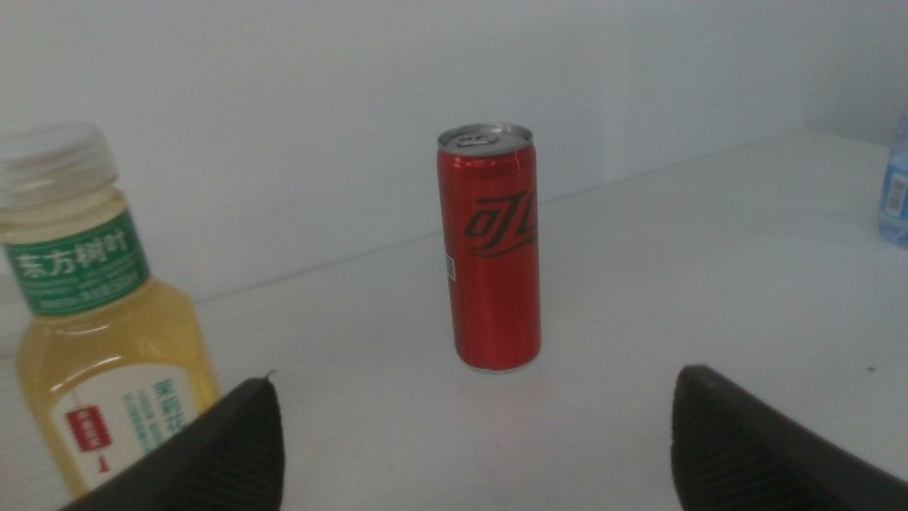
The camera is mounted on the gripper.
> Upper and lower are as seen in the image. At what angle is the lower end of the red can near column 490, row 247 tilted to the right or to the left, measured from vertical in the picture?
right by 5 deg
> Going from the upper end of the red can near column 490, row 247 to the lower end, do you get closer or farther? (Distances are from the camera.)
farther
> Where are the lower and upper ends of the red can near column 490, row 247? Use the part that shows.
column 501, row 370 and column 479, row 124
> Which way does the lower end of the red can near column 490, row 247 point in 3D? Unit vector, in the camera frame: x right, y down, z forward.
x=0.11, y=0.85, z=0.52
